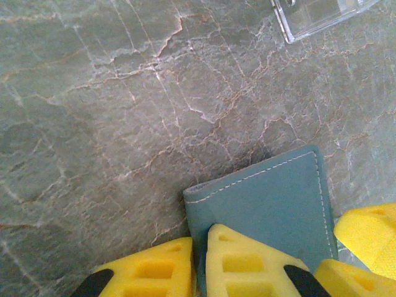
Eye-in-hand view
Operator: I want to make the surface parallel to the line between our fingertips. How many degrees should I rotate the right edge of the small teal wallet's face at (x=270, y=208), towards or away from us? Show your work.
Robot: Normal (right, down, forward): [0.43, 0.07, -0.90]
Line between the fingertips: [1.00, -0.02, -0.01]
Result: Turn it 26° towards us
